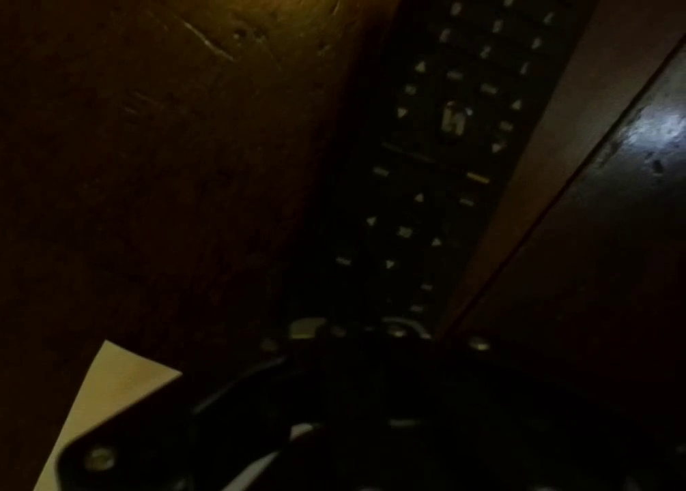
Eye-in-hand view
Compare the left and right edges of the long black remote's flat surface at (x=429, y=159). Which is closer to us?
Left.

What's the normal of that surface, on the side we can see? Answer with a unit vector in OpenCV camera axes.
x=0.25, y=0.15, z=-0.96

